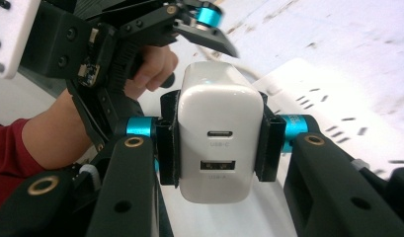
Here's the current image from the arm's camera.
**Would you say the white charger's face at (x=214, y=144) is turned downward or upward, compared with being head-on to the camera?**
down

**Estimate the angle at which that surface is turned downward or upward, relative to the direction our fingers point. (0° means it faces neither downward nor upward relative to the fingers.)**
3° down

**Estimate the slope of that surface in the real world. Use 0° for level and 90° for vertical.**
67°

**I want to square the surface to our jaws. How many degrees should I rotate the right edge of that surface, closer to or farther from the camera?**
turn it 1° farther from the camera

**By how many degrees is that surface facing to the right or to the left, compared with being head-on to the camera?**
5° right

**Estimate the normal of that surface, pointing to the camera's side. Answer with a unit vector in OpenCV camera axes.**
(0.02, 0.35, -0.94)

